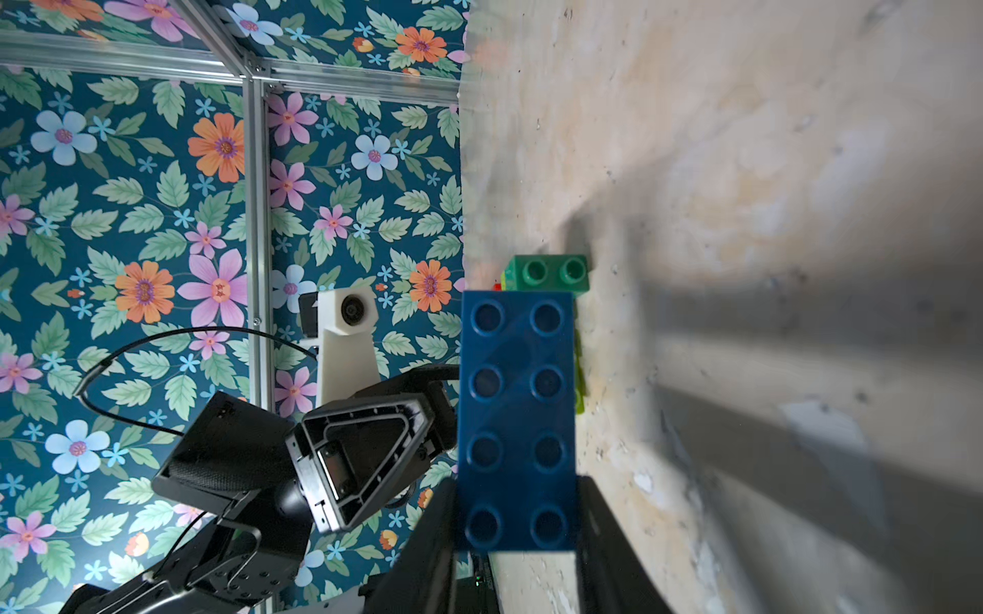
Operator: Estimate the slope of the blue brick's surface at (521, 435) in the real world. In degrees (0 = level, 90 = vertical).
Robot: 77°
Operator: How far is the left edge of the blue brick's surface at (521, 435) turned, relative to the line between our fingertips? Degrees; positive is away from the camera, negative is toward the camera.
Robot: 0
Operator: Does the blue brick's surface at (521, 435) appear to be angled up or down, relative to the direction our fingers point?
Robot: Up
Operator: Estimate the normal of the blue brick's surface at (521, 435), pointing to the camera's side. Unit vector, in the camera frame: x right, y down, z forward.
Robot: (-0.05, -0.23, -0.97)
